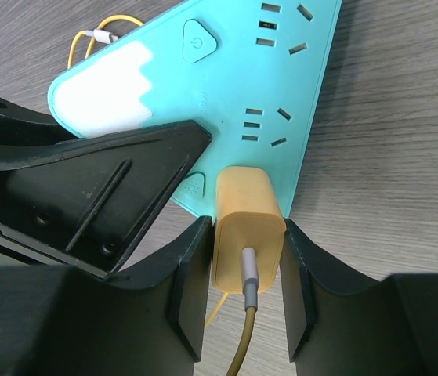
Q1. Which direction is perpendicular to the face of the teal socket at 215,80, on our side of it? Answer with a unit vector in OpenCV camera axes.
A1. x=0.04, y=0.48, z=-0.88

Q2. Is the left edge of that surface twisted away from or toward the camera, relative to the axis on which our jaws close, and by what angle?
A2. toward the camera by 7°

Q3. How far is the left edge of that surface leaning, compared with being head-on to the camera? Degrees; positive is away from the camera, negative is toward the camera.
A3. -1

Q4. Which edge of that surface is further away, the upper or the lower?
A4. the lower edge

